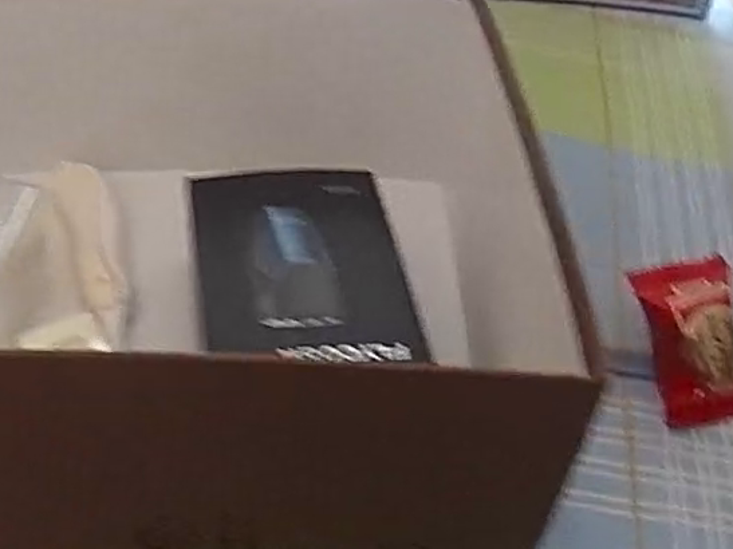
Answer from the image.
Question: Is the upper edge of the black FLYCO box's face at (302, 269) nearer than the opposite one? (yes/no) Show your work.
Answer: Normal (right, down, forward): x=0.10, y=-0.75, z=-0.65
Result: no

